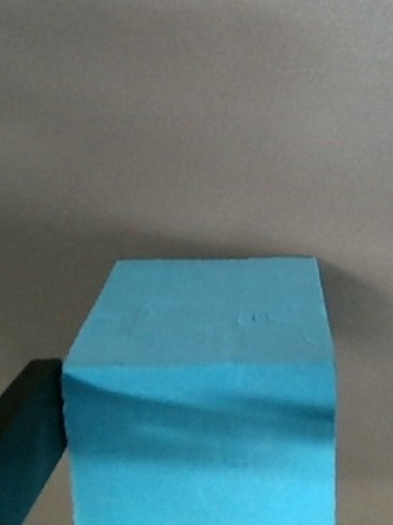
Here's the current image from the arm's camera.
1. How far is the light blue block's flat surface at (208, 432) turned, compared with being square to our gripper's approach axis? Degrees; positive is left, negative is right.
-3
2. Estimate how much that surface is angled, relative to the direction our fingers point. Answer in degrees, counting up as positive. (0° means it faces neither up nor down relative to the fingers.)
-2
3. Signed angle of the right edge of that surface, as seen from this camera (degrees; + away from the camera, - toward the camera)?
-4
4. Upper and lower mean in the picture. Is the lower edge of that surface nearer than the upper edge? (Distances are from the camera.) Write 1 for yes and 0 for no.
0
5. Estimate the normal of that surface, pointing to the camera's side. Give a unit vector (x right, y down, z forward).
[-0.09, 0.35, -0.93]
